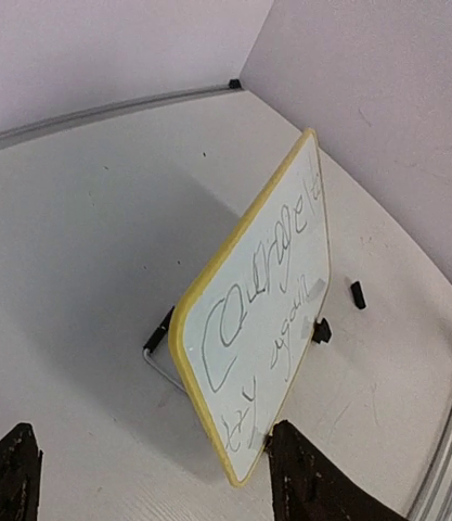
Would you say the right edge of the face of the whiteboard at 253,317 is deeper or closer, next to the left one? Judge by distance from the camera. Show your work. Normal (right, down, forward): x=0.88, y=0.08, z=-0.46
Result: Deeper
